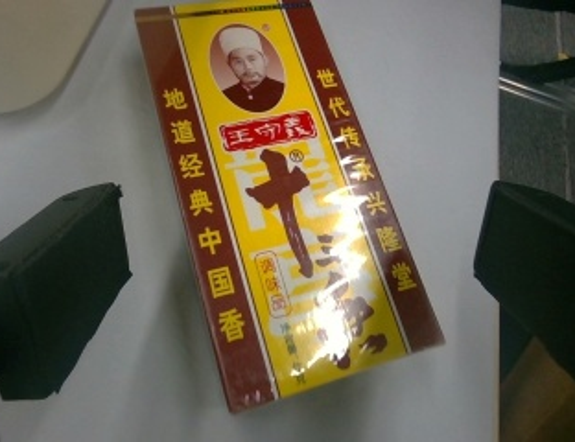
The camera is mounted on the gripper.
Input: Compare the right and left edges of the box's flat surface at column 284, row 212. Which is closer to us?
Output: the left edge
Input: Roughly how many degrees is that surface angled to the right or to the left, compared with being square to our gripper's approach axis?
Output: 12 degrees to the right
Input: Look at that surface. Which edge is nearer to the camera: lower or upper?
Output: the lower edge
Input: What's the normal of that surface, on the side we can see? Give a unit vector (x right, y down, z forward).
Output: [0.19, -0.33, -0.92]
